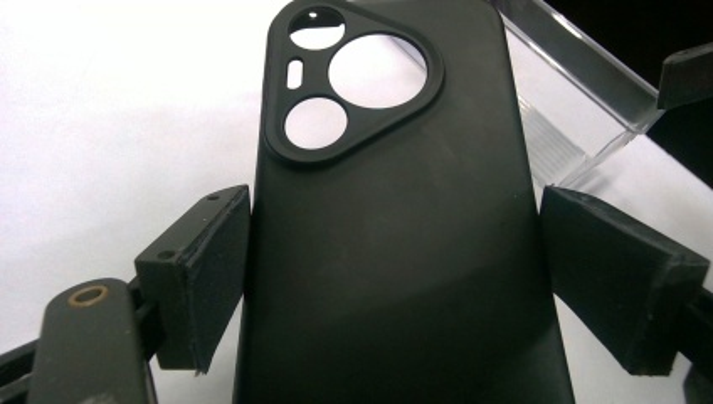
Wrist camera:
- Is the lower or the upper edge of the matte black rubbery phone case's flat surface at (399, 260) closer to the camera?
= lower
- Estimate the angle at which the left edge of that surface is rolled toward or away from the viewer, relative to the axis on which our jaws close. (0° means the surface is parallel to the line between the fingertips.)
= away by 6°
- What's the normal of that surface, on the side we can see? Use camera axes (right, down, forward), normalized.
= (-0.10, -0.31, -0.94)
